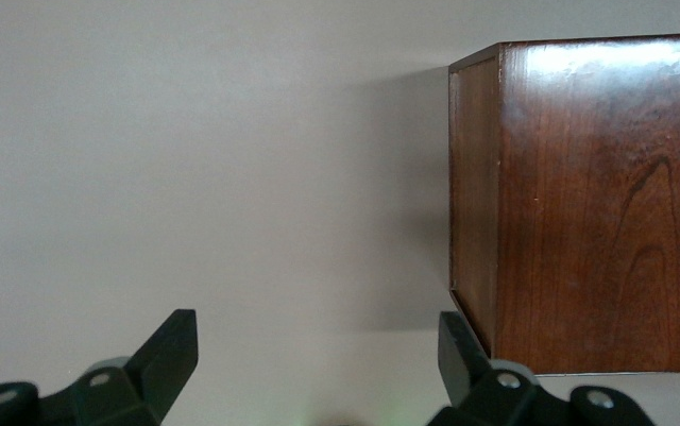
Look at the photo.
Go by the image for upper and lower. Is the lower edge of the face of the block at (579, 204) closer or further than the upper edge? Further.
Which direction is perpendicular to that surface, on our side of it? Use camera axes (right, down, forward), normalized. (-0.03, 0.24, -0.97)
